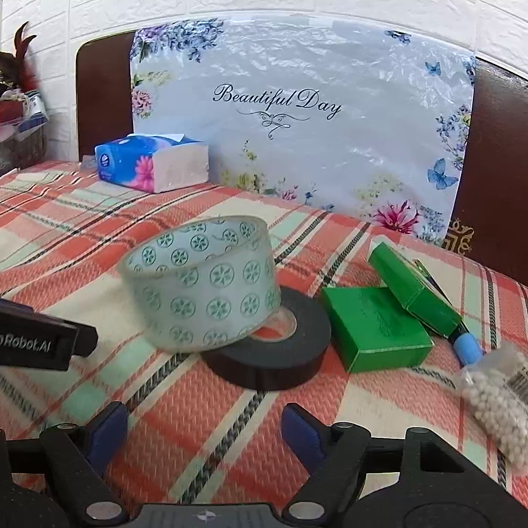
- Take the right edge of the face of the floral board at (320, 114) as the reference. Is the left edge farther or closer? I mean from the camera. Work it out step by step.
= Normal (right, down, forward): x=-0.41, y=0.37, z=-0.84
Result: Farther.
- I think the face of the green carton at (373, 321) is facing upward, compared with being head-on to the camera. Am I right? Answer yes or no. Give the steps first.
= Normal (right, down, forward): x=0.12, y=-0.84, z=-0.53
Result: Yes.
